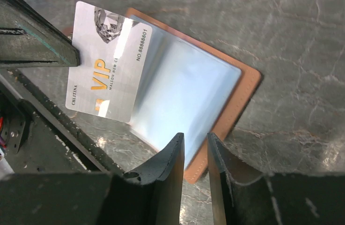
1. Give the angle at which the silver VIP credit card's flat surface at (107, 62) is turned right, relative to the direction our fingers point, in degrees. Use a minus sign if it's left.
8
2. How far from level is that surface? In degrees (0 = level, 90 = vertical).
42°
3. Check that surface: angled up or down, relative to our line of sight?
down
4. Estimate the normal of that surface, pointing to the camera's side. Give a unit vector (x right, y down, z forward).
[0.01, 0.37, -0.93]
